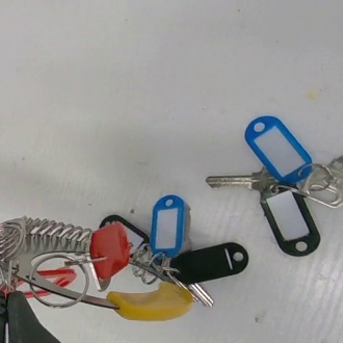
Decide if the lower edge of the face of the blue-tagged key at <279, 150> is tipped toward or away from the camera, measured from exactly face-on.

Toward the camera.

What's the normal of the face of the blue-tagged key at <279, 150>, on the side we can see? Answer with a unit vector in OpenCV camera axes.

[-0.24, -0.18, -0.95]

